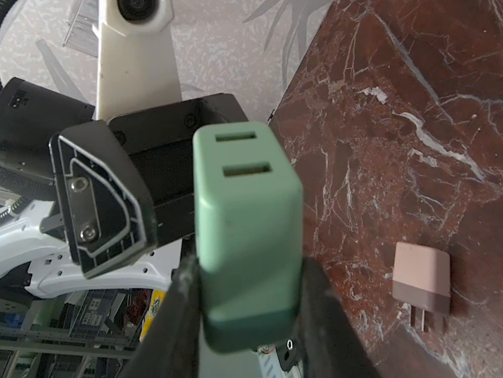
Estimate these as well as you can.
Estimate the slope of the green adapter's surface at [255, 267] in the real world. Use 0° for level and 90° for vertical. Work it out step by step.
Normal (right, down, forward): [0.16, 0.48, -0.86]
Up: [-0.85, -0.24, -0.47]
Result: 81 degrees

